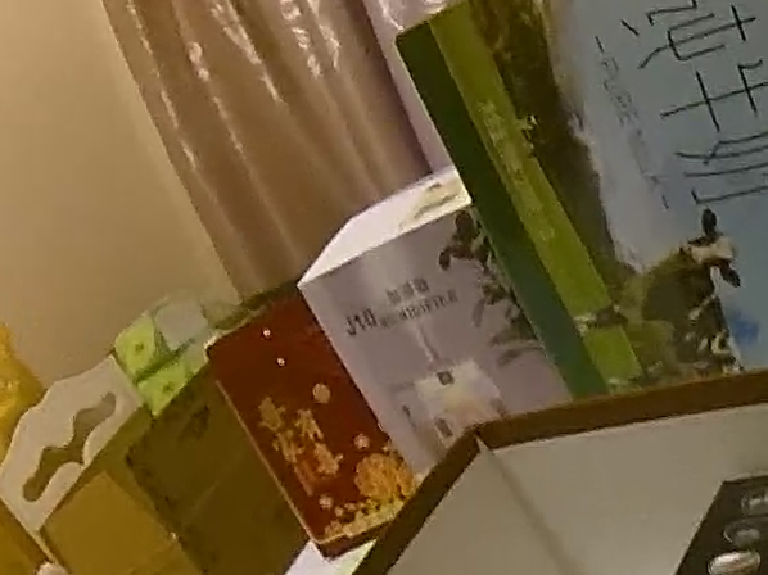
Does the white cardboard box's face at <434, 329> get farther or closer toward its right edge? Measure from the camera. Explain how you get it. Normal (right, down, forward): [-0.53, 0.48, -0.70]
Result: Closer
